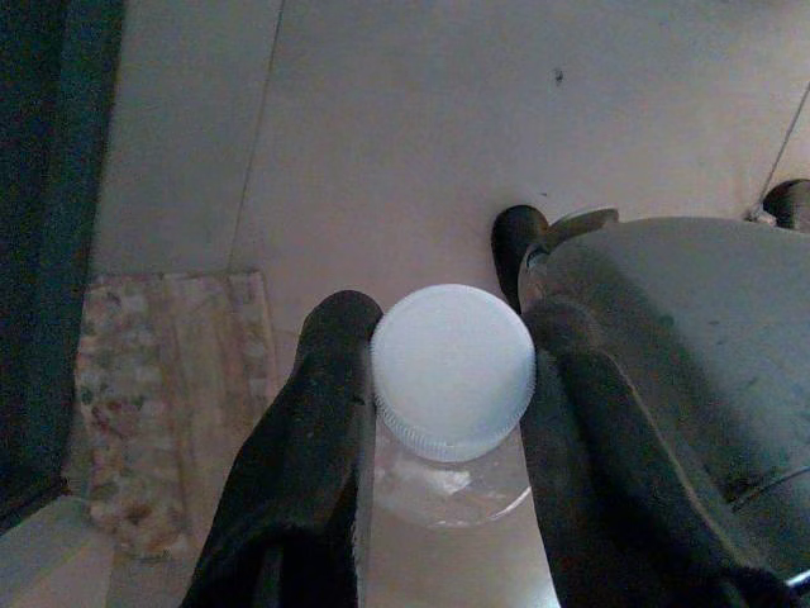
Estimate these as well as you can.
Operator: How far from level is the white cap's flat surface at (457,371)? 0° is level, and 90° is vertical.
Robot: 27°
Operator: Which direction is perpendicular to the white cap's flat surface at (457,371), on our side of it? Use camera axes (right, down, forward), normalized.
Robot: x=-0.02, y=-0.26, z=-0.96
